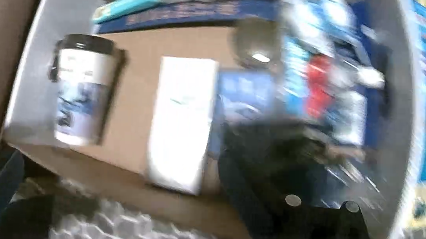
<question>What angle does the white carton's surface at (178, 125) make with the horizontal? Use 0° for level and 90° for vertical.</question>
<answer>6 degrees.</answer>
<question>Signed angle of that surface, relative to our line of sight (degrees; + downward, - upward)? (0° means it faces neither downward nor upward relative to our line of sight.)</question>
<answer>-4</answer>
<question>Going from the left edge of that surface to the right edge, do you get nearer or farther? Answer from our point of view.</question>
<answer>Nearer.</answer>
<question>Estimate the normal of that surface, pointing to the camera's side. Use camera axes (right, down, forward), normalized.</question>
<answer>x=-0.13, y=-0.09, z=-0.99</answer>
